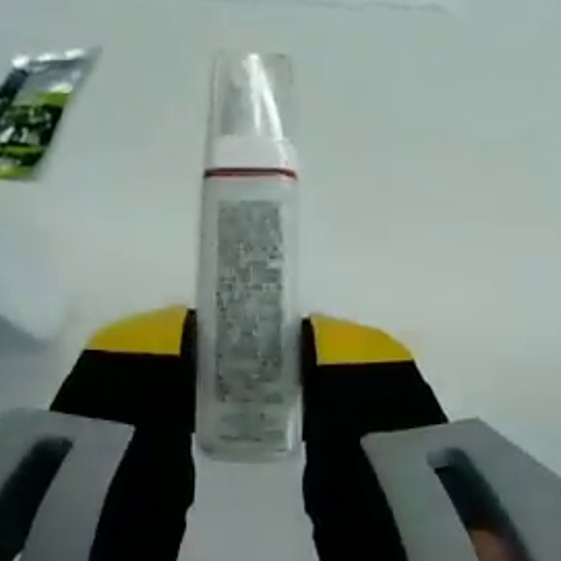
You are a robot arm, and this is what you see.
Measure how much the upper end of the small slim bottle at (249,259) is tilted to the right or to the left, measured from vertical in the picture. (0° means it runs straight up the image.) 1° to the right.
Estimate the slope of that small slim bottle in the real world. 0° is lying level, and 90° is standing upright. 18°.
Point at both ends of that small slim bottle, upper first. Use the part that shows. (254,54) and (244,460)
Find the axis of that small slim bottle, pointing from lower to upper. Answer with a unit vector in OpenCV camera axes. x=0.01, y=-1.00, z=0.06
